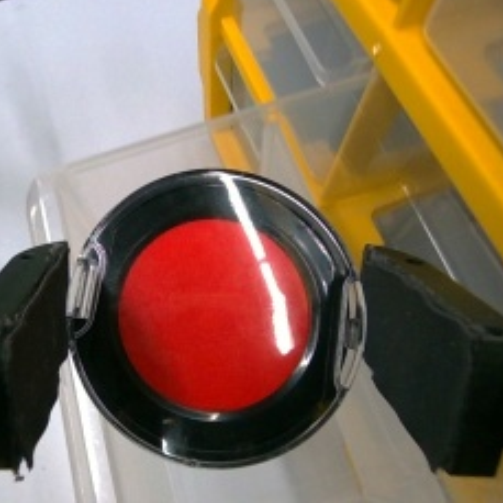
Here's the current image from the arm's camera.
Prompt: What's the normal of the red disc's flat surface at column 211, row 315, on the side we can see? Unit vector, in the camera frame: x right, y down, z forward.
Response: x=0.12, y=-0.05, z=-0.99

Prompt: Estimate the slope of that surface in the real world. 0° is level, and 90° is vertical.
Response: 19°

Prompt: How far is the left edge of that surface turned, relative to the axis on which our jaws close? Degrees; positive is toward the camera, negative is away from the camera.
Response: -4

